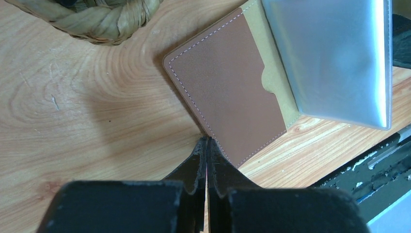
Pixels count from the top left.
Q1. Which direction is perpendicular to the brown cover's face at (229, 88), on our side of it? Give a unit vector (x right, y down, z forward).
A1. x=0.37, y=0.26, z=-0.89

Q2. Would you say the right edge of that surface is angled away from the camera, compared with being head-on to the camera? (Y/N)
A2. Y

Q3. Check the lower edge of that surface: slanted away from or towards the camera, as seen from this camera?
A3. Away.

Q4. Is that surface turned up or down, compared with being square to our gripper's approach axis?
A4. Up.

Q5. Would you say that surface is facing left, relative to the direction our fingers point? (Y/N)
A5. N

